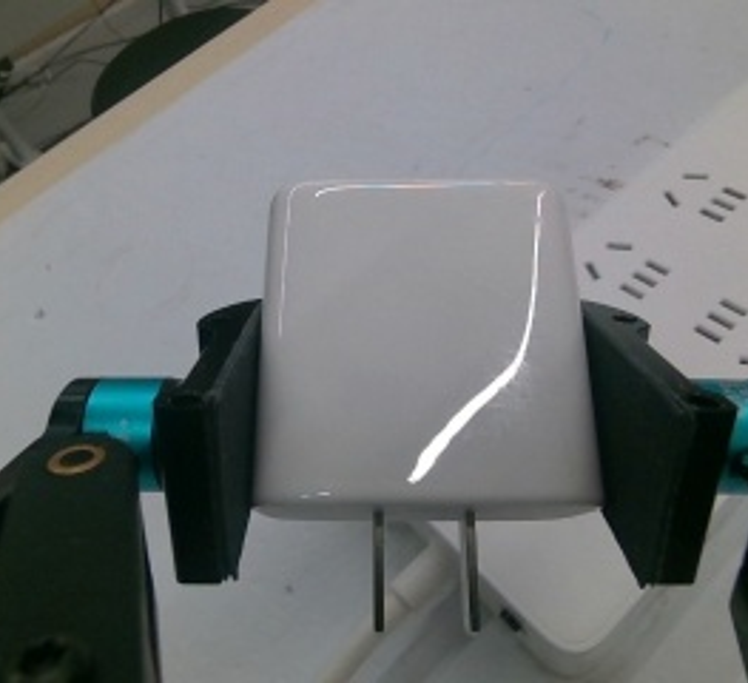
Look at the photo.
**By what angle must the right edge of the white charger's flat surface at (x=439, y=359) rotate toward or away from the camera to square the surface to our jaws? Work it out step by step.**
Normal (right, down, forward): x=-0.04, y=-0.32, z=-0.95
Line between the fingertips: x=1.00, y=0.00, z=0.02
Result: turn it 3° away from the camera

